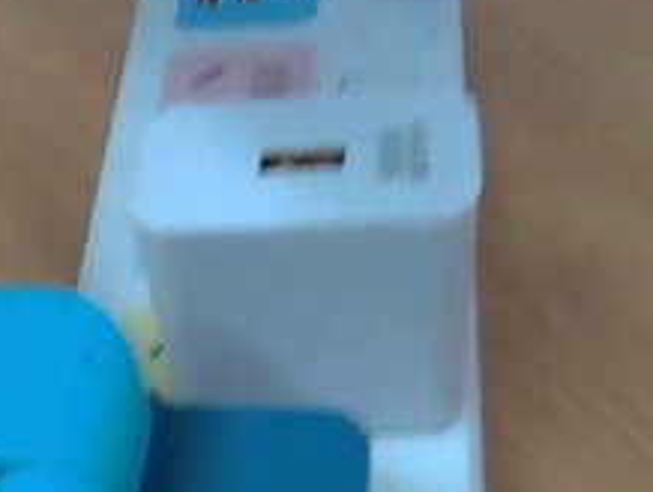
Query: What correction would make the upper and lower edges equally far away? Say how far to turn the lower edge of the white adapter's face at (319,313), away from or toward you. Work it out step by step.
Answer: Normal (right, down, forward): x=0.02, y=0.68, z=-0.73
Result: Turn it toward me by 46 degrees
